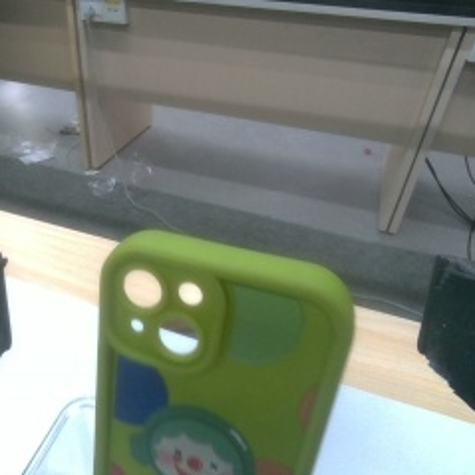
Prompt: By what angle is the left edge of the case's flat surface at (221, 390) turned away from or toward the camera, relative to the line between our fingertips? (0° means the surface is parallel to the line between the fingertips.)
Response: 18 degrees away

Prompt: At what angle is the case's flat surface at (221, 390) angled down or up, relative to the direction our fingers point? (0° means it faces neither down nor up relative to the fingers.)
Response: 4 degrees down

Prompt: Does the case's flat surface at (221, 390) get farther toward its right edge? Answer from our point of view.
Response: no

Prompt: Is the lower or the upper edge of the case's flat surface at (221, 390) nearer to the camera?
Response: upper

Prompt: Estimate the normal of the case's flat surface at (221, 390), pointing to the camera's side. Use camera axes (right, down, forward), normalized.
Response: x=-0.17, y=0.35, z=-0.92

